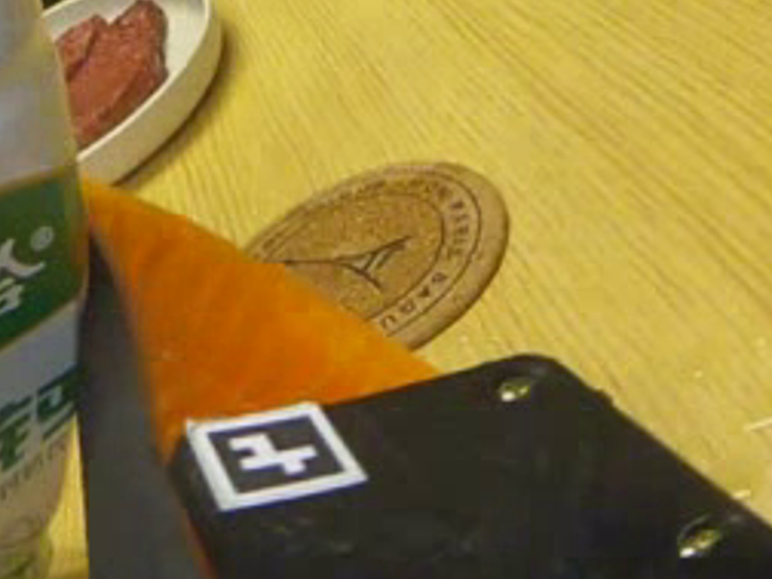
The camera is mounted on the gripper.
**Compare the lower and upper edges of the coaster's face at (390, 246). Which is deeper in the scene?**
upper

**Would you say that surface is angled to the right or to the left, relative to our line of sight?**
left

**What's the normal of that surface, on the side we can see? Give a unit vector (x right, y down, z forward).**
(-0.32, -0.57, -0.76)

